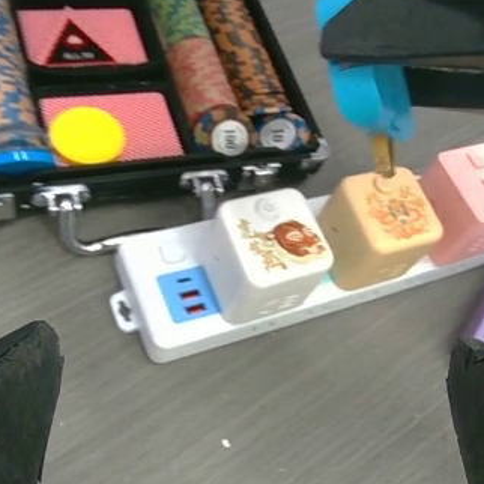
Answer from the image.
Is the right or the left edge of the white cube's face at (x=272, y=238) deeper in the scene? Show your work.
Normal (right, down, forward): (0.24, -0.48, -0.84)
Result: The right edge

